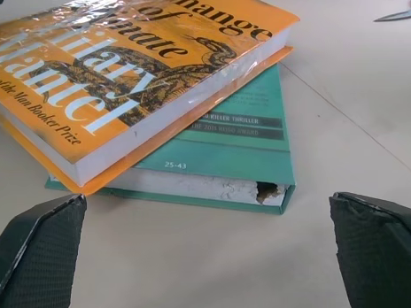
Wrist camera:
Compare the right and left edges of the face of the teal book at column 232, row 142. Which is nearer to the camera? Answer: left
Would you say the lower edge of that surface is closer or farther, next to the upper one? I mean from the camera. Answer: closer
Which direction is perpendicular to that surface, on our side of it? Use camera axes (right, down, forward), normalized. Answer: x=0.10, y=-0.69, z=-0.72
